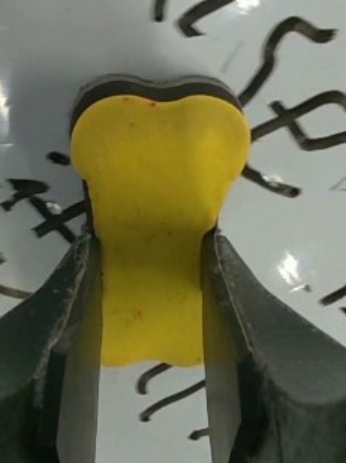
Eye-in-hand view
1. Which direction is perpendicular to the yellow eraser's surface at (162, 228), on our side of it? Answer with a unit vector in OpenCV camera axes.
[0.06, 0.50, -0.87]
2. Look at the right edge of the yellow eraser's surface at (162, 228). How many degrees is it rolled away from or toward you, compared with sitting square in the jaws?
3 deg away
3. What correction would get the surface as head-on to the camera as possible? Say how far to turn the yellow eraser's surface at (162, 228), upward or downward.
turn it 30 deg up
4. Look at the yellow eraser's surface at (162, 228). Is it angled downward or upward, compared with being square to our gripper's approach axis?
up
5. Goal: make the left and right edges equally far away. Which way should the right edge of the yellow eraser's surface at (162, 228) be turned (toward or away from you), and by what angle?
turn it 3 deg toward me
